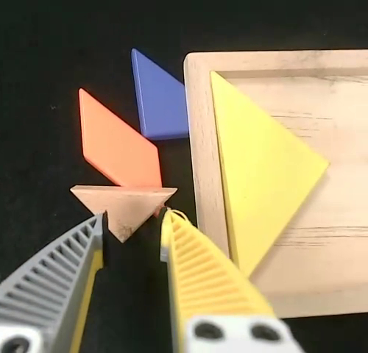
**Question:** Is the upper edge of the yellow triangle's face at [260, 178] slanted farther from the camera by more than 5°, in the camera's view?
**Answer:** yes

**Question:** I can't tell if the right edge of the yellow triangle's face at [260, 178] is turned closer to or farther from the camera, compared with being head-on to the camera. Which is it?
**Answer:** farther from the camera

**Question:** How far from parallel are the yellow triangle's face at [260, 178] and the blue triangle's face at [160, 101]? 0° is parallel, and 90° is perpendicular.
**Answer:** 3°

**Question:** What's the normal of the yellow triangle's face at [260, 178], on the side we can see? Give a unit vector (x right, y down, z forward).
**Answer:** [0.13, -0.22, -0.97]

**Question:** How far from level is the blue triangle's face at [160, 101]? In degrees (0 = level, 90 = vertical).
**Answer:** 2°

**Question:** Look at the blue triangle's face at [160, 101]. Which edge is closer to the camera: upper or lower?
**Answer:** the lower edge

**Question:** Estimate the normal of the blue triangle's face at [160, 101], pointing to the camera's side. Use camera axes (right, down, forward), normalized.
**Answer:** [0.19, -0.22, -0.96]

